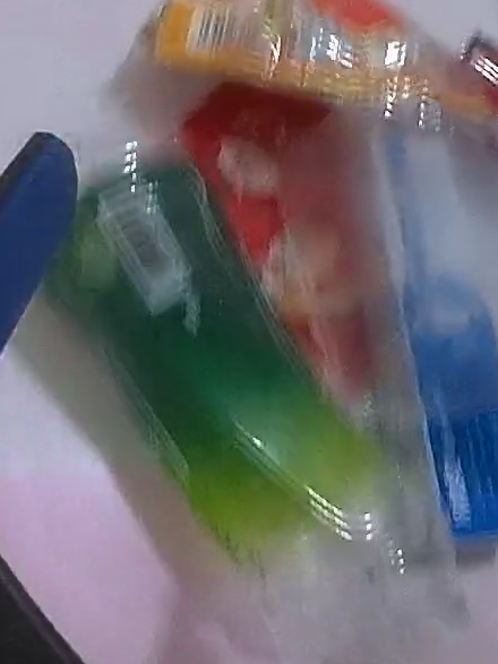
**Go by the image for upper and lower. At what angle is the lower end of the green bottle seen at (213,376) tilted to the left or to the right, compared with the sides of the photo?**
to the right by 32°

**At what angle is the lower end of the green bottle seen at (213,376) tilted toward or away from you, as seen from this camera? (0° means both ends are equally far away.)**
toward me by 1°

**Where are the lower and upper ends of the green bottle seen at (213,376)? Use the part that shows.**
(346,563) and (101,173)

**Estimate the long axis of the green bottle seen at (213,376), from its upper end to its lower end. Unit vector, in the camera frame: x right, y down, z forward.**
(0.50, 0.86, -0.05)

